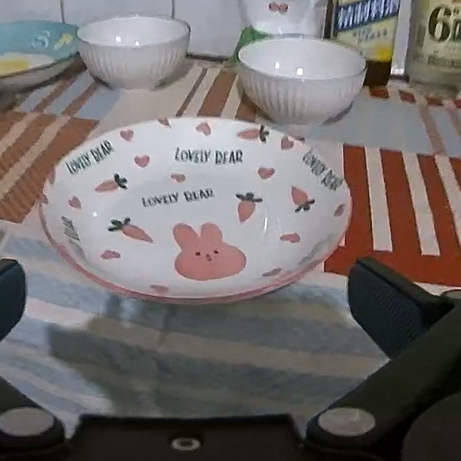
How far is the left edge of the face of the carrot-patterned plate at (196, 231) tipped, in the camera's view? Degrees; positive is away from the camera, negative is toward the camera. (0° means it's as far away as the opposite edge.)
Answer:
-1
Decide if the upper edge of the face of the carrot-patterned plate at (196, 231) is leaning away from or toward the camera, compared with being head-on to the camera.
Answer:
Away from the camera
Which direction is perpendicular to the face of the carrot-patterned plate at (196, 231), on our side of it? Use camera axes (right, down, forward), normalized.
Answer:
x=0.04, y=-0.78, z=-0.62
